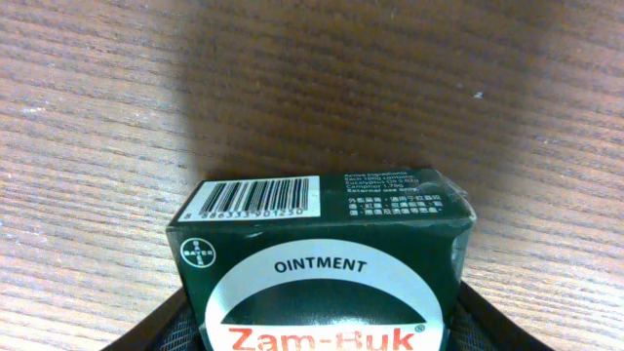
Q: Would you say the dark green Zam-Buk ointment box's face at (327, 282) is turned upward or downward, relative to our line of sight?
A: Down
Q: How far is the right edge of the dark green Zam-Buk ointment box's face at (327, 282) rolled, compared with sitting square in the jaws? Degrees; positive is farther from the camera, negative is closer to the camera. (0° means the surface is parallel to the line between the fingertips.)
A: 0
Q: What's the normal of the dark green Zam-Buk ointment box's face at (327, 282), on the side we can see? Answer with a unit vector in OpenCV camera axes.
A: [-0.01, 0.32, -0.95]
